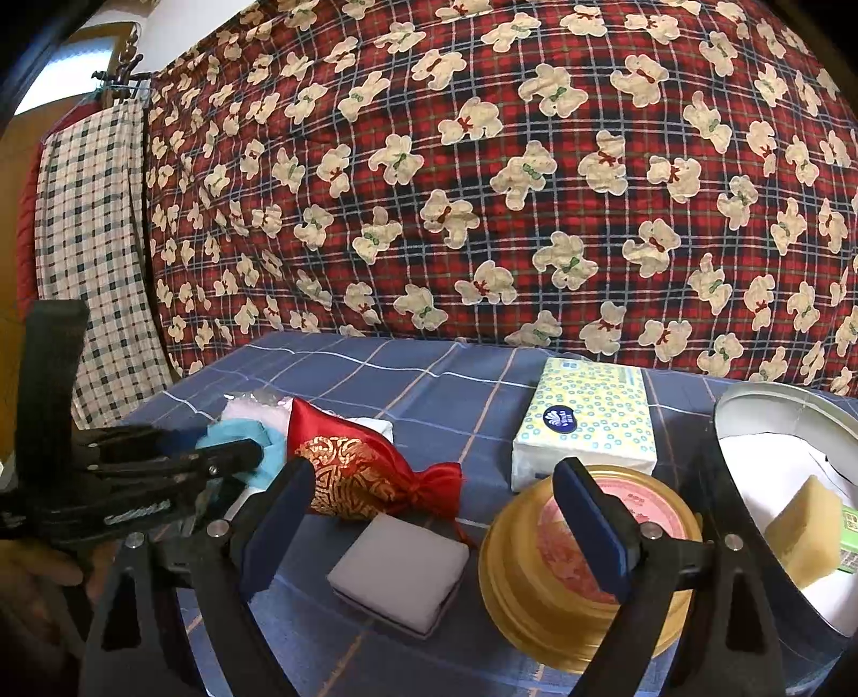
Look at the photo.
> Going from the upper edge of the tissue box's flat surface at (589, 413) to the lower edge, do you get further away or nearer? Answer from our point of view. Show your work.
Normal (right, down, forward): x=-0.10, y=-0.91, z=-0.41
Result: nearer
